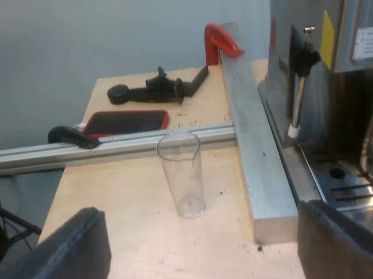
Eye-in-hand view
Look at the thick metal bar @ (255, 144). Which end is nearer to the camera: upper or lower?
Lower
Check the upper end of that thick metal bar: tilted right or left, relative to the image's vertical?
Left
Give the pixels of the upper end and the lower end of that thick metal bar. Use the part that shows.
(230, 48) and (283, 243)
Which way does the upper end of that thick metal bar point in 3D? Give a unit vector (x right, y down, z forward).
x=-0.03, y=-0.64, z=0.77
